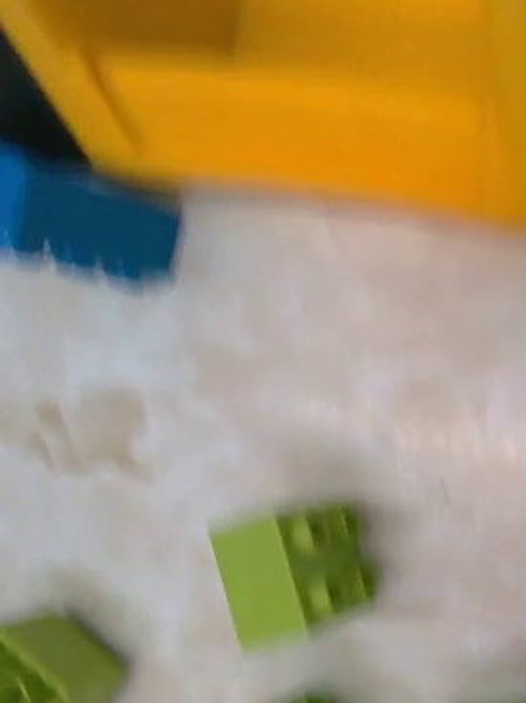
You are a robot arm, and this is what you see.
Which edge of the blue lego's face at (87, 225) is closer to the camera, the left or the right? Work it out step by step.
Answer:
Normal (right, down, forward): x=0.76, y=0.28, z=-0.58
Result: The left edge
